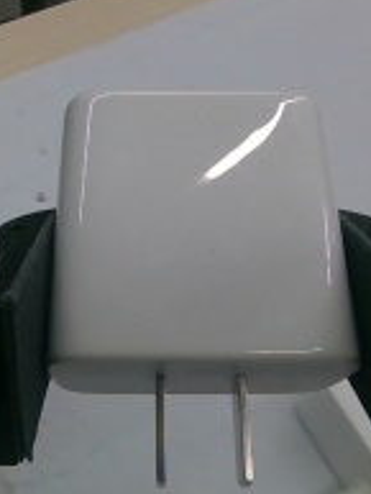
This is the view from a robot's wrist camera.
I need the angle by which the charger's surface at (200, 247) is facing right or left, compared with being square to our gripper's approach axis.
Left by 1°
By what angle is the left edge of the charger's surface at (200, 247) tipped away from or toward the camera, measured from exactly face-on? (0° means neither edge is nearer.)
Toward by 5°
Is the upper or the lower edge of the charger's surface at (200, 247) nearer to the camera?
Lower
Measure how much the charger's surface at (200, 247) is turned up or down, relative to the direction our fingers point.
Up by 42°
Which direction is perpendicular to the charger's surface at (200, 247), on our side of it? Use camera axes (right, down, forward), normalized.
x=0.06, y=-0.41, z=-0.91
